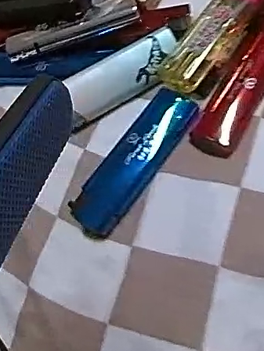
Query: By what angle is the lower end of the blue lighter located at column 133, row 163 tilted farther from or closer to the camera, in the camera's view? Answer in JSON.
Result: {"direction": "closer", "degrees": 13}
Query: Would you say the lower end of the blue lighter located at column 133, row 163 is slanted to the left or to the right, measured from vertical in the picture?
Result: Left.
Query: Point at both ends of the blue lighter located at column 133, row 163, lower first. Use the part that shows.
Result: column 82, row 232 and column 183, row 92
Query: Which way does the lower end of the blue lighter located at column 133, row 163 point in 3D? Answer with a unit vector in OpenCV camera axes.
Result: [-0.56, 0.80, -0.19]
